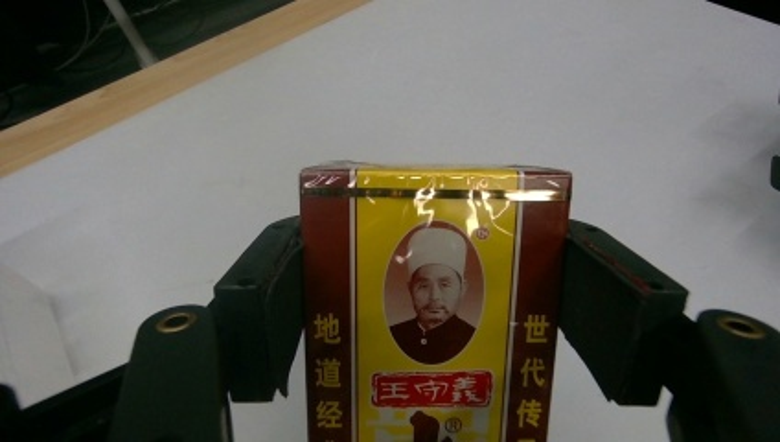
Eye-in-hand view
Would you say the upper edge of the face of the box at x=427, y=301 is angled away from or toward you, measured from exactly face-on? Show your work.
Normal (right, down, forward): (0.01, 0.10, -0.99)
Result: toward me
